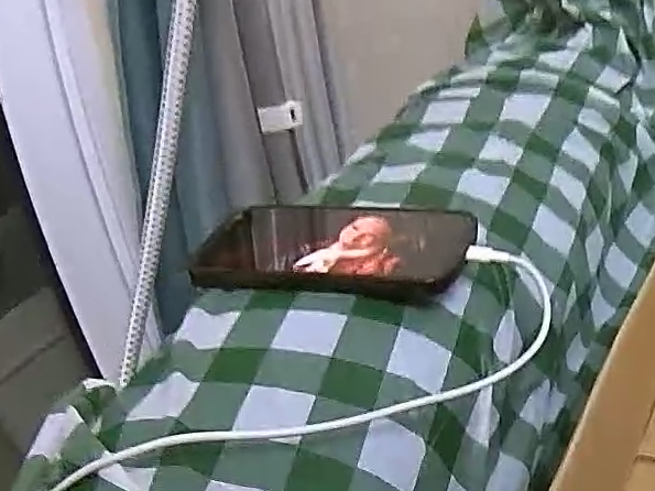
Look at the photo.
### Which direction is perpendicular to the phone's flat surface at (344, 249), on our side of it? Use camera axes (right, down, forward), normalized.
x=-0.14, y=-0.87, z=-0.48

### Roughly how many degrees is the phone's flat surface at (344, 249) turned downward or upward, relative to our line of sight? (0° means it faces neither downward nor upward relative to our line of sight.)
up by 61°

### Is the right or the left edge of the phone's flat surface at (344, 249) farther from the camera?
left

